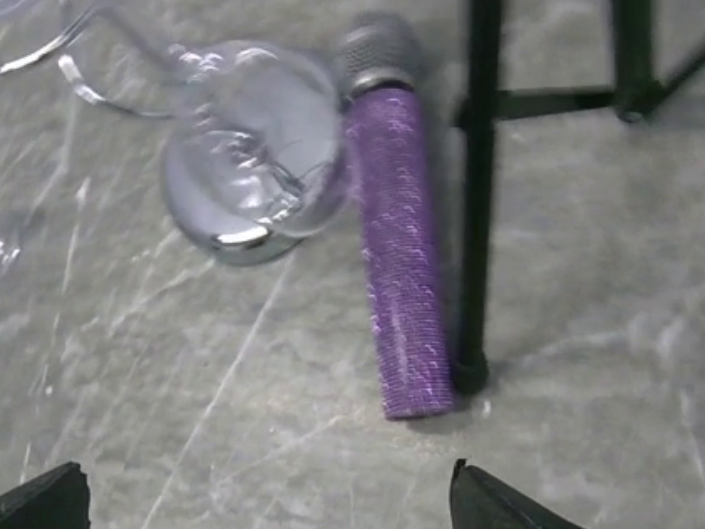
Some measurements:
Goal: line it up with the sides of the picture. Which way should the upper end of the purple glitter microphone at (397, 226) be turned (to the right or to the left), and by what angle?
Turn it 7 deg to the right
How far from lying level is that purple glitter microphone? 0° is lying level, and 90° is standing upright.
2 deg
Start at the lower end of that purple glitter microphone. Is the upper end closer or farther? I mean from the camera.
Farther
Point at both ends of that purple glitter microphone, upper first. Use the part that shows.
(371, 12) and (420, 416)
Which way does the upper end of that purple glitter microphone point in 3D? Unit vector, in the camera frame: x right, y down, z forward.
x=-0.10, y=-0.92, z=0.38
